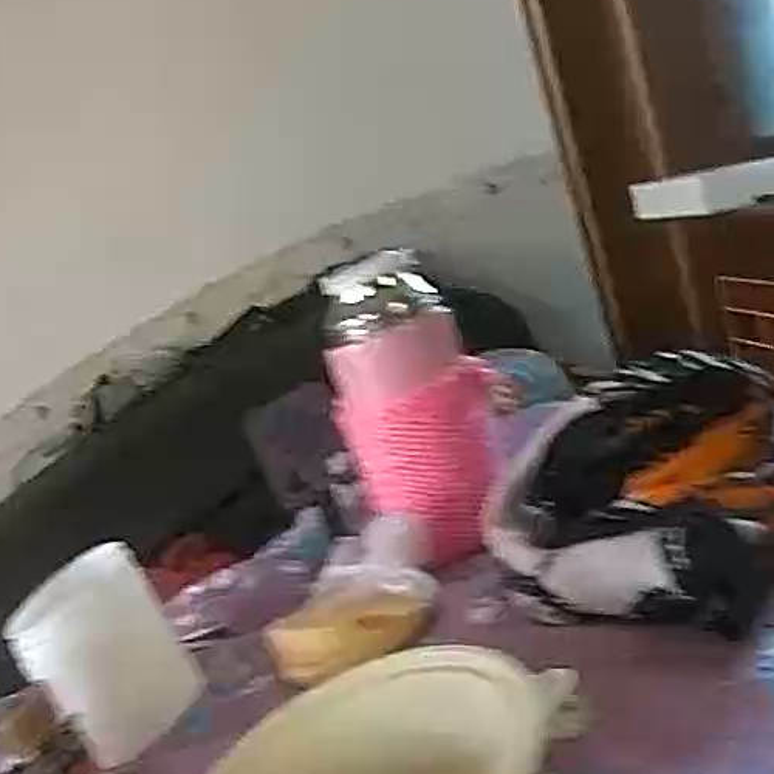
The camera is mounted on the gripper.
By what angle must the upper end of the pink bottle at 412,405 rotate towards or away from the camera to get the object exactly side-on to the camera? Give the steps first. Ends: upper 363,257; lower 465,555
Axis, lower to upper (right, down, forward): (-0.36, -0.93, 0.06)
Result: turn it 2 degrees towards the camera
